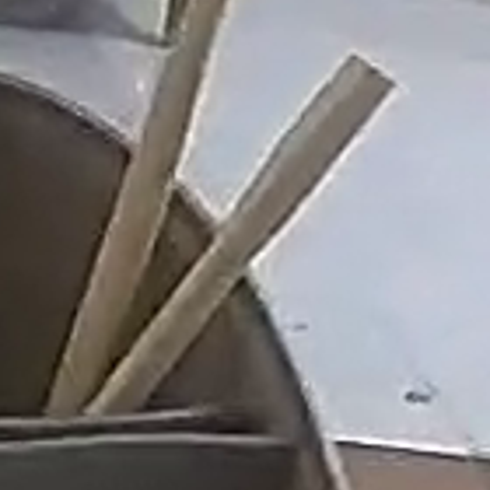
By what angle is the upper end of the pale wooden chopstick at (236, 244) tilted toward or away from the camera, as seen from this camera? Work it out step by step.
Ends: upper (375, 66); lower (98, 425)
Axis, lower to upper (right, down, forward): x=0.60, y=-0.79, z=-0.09
Result: 5° toward
